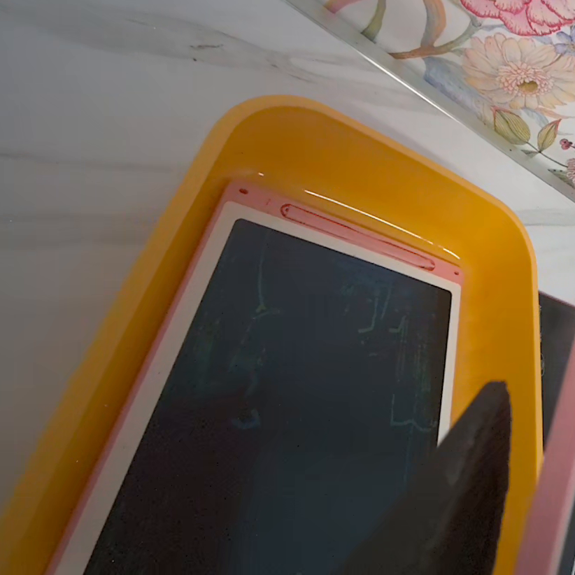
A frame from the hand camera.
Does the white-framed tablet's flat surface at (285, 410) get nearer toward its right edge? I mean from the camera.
no

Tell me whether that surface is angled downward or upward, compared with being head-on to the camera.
up

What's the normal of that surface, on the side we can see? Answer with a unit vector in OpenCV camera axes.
(0.45, -0.29, -0.84)

